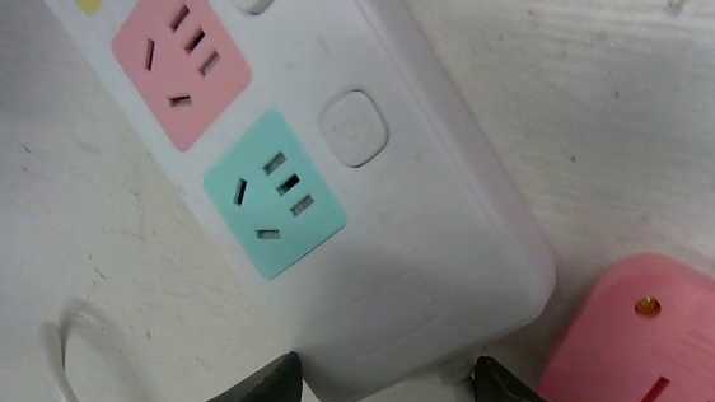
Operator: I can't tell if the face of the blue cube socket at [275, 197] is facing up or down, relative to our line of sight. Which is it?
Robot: Down
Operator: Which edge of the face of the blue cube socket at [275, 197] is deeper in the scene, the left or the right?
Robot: Left
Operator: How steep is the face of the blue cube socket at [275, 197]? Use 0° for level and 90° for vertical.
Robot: 0°
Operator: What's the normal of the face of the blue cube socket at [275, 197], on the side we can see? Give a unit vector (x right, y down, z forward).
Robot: [-0.46, 0.17, -0.87]
